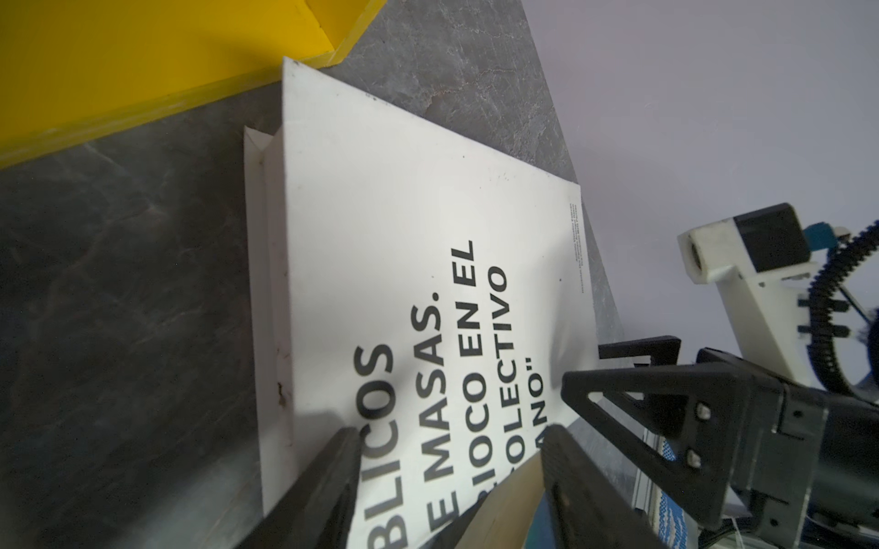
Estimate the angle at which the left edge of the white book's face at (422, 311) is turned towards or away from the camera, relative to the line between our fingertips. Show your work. Normal (right, down, forward): (0.68, -0.12, -0.72)
Line between the fingertips: (1.00, 0.00, -0.01)
Result: Towards the camera by 43°
